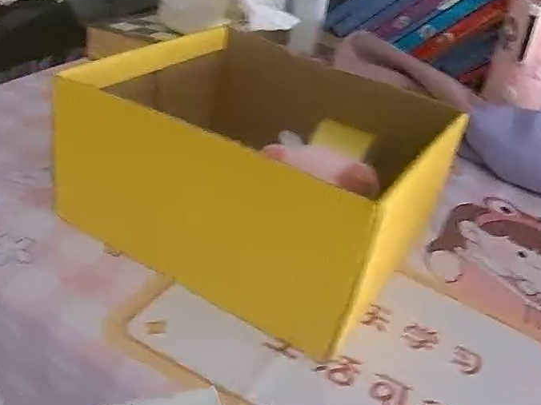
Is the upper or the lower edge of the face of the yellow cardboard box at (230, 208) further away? The lower edge
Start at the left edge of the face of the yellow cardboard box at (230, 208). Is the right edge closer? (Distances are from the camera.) Yes
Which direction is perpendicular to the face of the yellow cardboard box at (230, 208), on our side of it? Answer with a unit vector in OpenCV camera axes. (-0.49, 0.39, -0.78)
